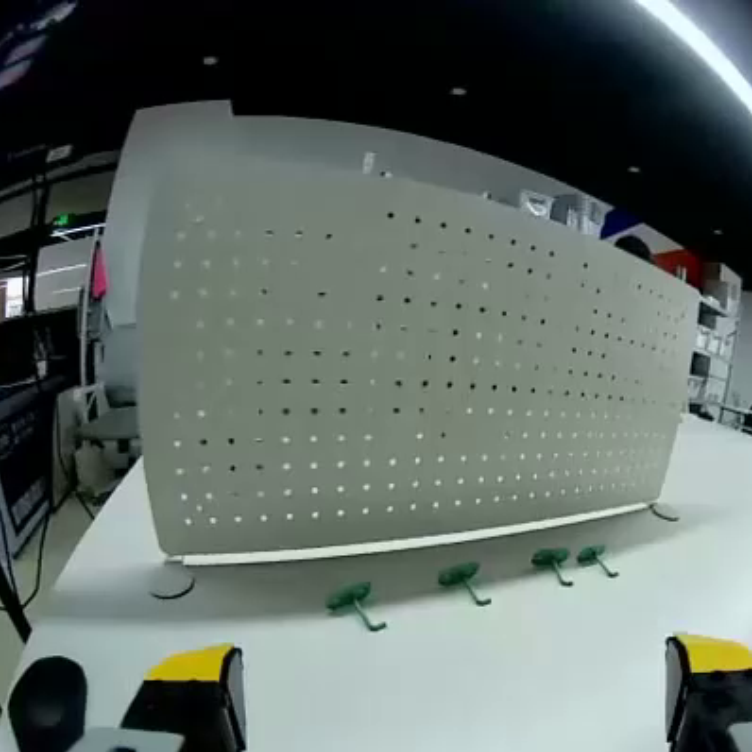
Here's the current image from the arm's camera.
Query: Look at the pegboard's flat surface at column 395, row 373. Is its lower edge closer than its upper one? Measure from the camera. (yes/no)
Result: no
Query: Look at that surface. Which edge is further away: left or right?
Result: the right edge
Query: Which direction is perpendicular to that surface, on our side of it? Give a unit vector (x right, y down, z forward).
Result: x=0.25, y=0.15, z=-0.96
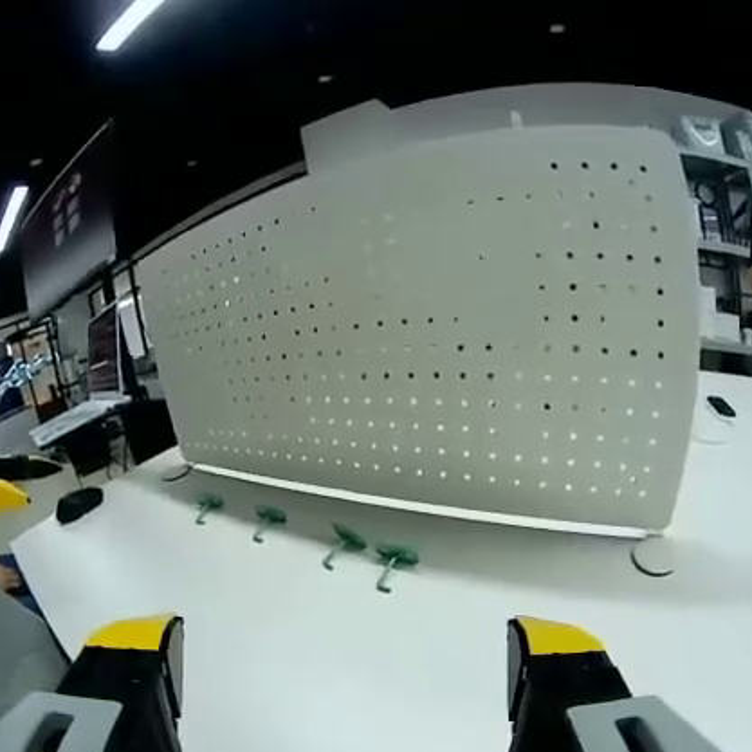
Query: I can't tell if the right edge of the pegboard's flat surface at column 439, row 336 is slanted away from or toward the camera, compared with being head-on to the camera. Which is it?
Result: toward the camera
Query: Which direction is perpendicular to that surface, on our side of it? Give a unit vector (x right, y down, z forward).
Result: x=-0.45, y=0.25, z=-0.86
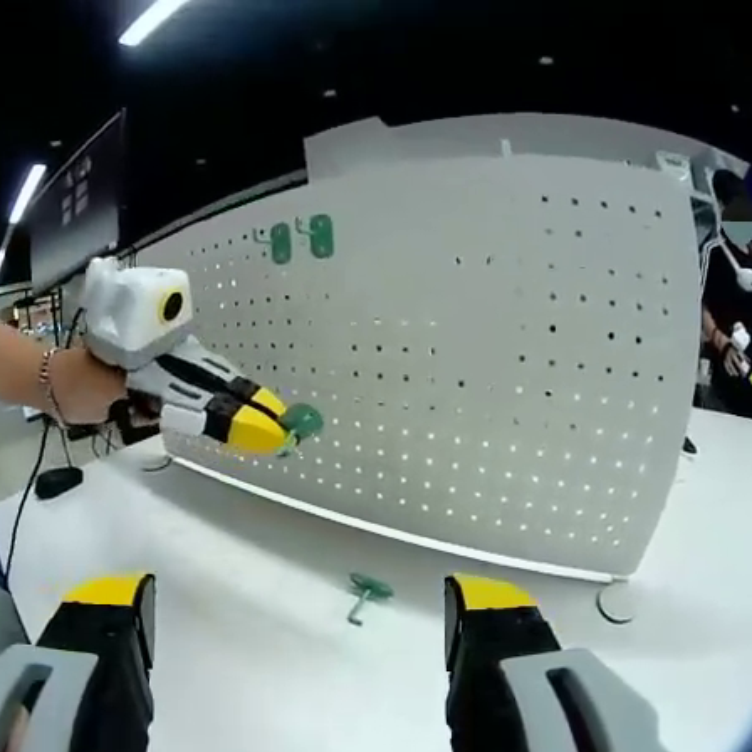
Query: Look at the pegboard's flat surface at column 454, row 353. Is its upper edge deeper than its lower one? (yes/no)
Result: no
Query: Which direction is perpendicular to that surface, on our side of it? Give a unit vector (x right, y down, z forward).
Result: x=-0.42, y=0.21, z=-0.88
